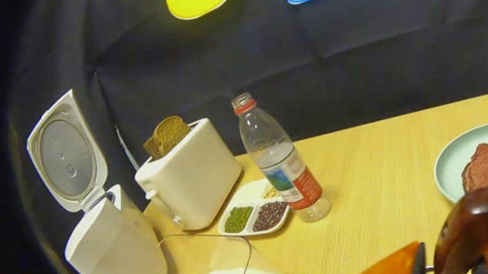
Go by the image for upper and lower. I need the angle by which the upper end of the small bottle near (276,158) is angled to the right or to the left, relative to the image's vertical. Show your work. Ends: upper (240,94); lower (321,218)
Result: 33 degrees to the left
